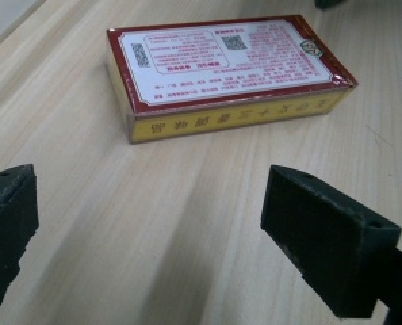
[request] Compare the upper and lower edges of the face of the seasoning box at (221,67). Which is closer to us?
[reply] Lower.
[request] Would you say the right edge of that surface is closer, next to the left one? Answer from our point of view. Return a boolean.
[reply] False
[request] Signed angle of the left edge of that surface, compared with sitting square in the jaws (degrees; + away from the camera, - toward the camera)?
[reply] -5
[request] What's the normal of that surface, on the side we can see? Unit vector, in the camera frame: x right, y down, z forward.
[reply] [0.30, -0.49, -0.82]
